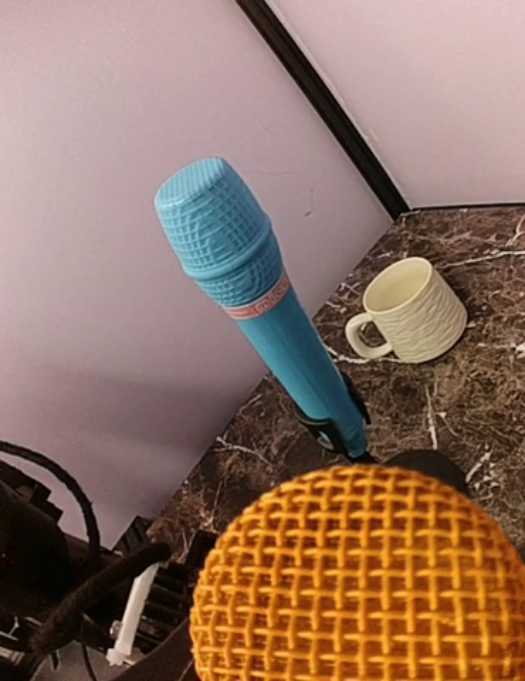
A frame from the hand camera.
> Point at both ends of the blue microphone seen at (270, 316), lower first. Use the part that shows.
(364, 459) and (181, 169)
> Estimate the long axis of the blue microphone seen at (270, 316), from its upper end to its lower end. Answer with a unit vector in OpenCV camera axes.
[0.43, 0.61, 0.67]
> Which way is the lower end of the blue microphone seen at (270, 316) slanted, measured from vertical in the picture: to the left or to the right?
right
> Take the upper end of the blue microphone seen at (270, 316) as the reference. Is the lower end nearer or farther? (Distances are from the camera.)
farther
